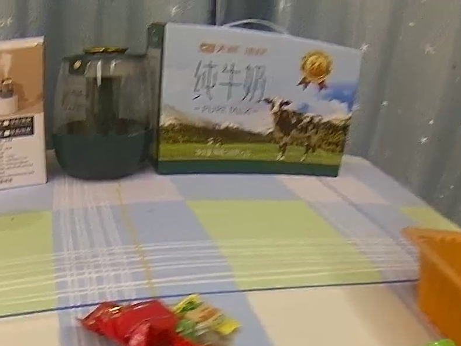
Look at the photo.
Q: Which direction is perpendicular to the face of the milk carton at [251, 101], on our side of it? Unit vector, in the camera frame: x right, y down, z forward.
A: (0.33, 0.30, -0.90)
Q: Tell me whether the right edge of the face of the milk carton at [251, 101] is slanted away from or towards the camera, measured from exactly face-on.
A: Away from the camera.
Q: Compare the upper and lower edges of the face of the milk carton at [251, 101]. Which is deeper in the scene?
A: The lower edge.
